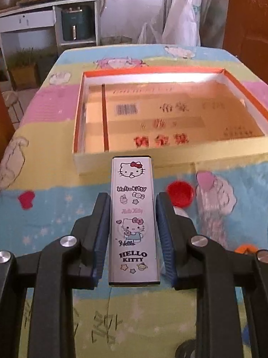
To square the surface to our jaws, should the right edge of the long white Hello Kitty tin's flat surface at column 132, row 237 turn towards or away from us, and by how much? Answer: Turn it 3 deg away from us
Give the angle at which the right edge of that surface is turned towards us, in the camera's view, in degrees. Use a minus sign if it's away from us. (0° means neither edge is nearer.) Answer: 3
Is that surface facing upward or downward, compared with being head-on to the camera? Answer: Up
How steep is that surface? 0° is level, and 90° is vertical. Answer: 10 deg
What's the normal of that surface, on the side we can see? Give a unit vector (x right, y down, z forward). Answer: [-0.04, -0.49, -0.87]
